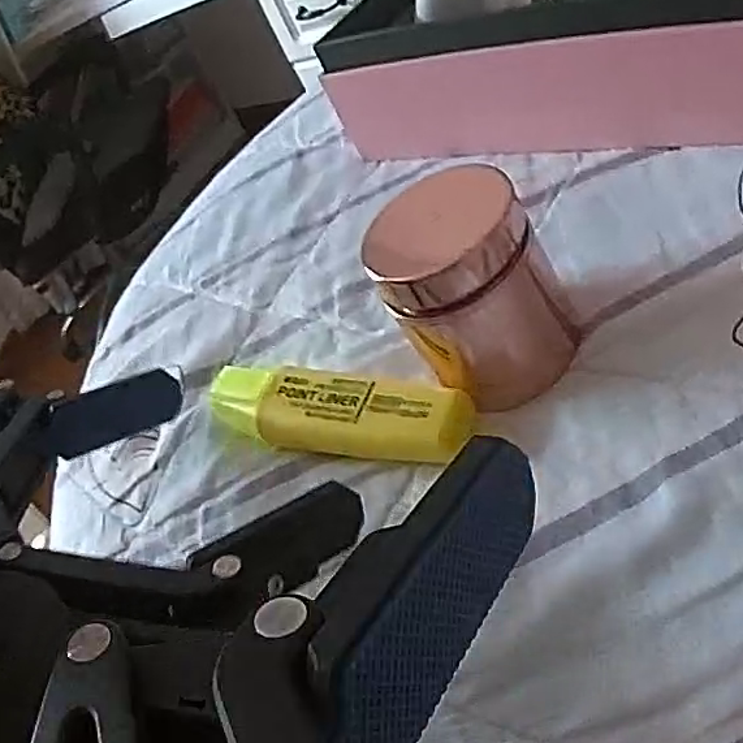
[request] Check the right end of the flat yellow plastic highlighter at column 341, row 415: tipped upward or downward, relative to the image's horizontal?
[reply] down
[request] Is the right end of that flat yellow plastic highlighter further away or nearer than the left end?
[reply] nearer
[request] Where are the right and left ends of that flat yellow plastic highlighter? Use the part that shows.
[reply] column 475, row 431 and column 211, row 393
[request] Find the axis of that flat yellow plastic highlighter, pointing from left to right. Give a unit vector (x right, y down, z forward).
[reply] (0.76, 0.05, -0.64)
